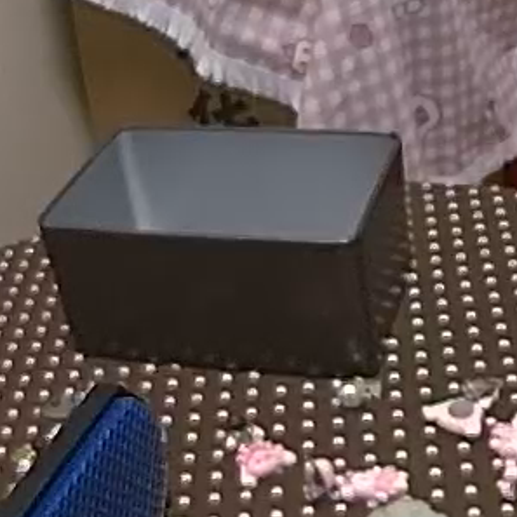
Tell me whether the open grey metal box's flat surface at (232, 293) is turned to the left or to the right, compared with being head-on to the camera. left
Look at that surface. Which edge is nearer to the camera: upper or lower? upper
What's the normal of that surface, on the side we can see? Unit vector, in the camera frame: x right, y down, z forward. x=-0.30, y=0.56, z=-0.77
